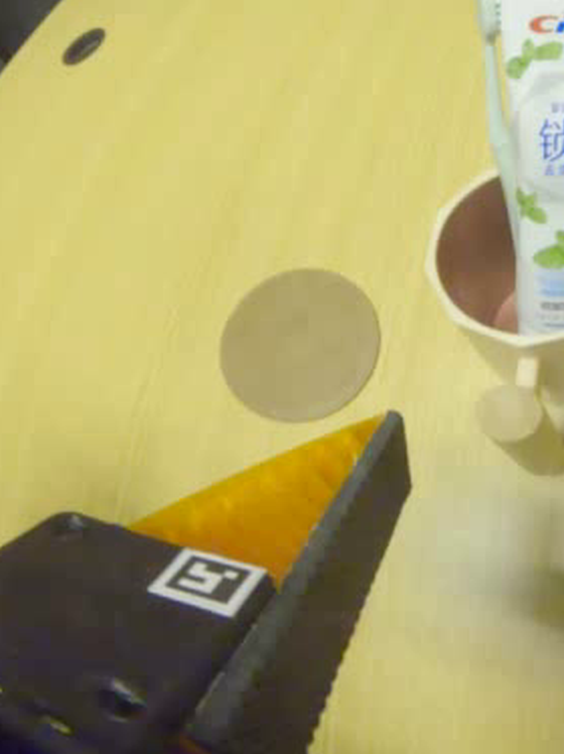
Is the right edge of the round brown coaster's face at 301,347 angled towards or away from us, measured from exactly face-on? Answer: Towards us
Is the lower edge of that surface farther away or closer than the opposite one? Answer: Closer
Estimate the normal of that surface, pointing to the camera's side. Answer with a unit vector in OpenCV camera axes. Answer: [-0.47, -0.26, -0.84]
